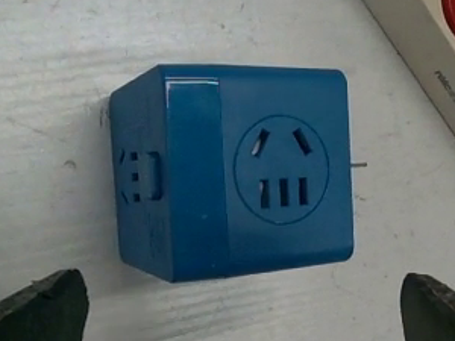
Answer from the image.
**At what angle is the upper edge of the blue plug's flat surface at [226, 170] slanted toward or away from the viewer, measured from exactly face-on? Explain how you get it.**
Normal (right, down, forward): x=0.40, y=-0.03, z=-0.92
Result: away by 2 deg

